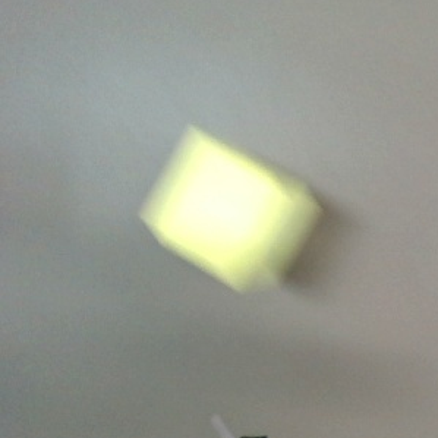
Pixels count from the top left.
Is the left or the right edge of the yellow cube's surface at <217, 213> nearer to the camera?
Right
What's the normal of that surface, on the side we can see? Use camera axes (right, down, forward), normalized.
(-0.43, -0.05, -0.90)
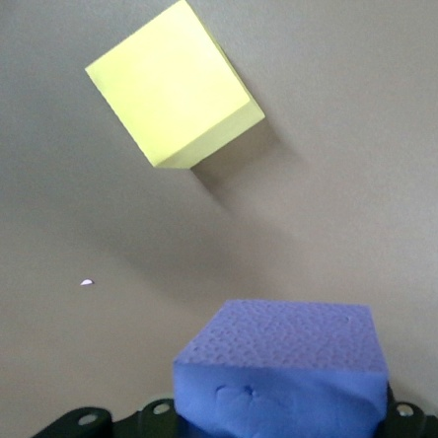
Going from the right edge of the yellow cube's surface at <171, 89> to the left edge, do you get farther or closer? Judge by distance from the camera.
Farther
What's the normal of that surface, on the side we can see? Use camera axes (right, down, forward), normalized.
(-0.24, 0.12, -0.96)
